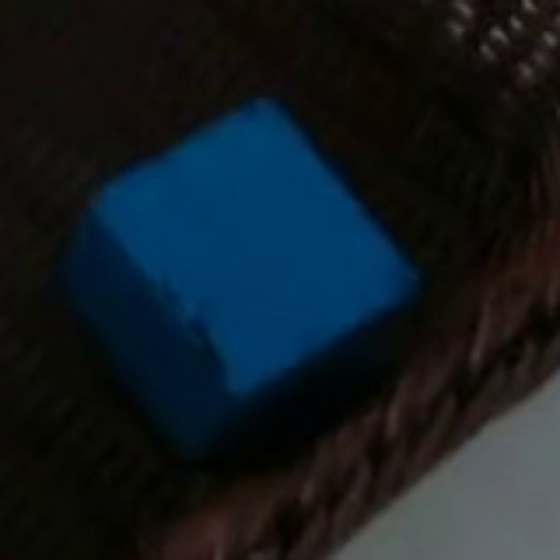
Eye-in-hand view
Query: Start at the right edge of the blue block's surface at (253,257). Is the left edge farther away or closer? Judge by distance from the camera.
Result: closer
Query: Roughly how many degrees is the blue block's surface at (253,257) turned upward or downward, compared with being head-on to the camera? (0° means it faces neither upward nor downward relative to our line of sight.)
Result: 23° upward
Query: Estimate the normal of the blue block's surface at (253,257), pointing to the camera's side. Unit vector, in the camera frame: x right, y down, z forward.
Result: [0.23, -0.37, -0.90]
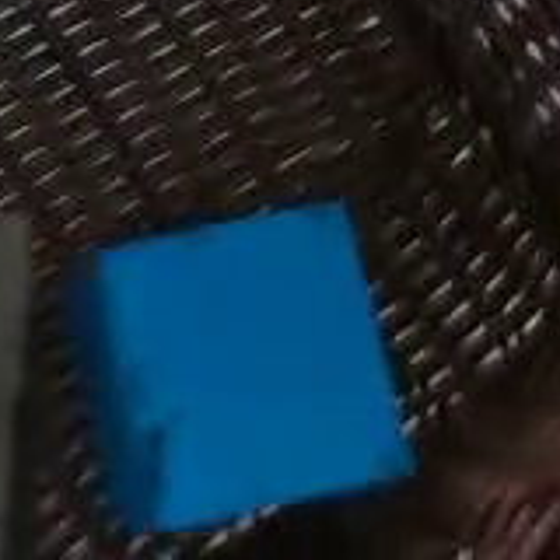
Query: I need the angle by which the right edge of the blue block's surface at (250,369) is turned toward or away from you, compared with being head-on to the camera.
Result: 12° away from me
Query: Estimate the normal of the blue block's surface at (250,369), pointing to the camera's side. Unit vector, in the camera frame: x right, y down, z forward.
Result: [0.21, -0.18, -0.96]
